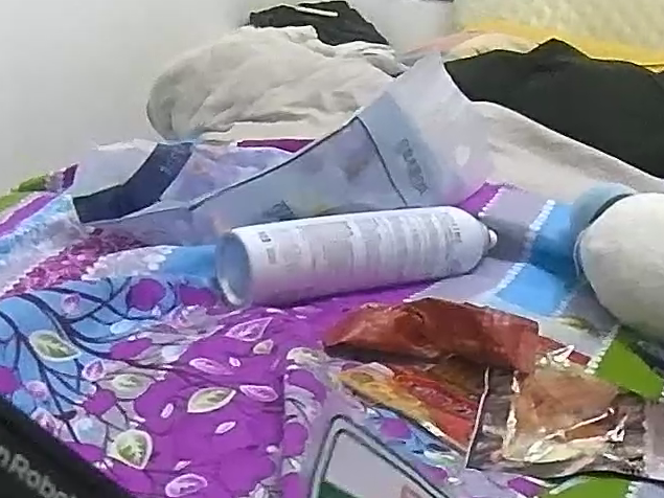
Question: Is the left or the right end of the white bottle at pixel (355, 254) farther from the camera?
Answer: right

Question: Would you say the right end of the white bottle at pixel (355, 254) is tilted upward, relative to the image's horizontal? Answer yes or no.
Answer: yes

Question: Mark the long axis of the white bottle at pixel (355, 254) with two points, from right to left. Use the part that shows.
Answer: (495, 236) and (216, 281)

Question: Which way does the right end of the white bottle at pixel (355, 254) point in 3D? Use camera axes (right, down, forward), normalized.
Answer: x=0.83, y=-0.13, z=0.54

